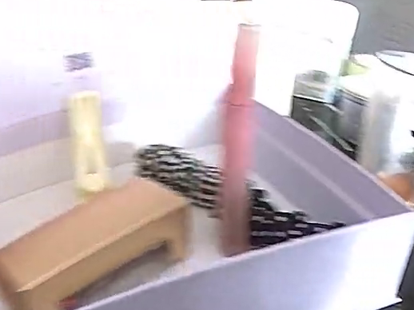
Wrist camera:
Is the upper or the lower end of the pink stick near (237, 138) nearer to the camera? The upper end
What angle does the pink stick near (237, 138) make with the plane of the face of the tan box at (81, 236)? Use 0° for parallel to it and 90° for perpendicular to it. 88 degrees
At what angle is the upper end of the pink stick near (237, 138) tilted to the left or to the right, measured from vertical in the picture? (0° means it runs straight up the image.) 4 degrees to the right
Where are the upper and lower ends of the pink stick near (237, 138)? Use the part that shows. (246, 24) and (231, 255)
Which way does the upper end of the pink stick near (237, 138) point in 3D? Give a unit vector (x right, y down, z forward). [0.00, -0.91, -0.42]
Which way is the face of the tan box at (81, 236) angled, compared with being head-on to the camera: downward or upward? Upward
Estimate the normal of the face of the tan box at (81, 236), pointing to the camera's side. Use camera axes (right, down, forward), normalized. [0.02, -0.90, -0.43]
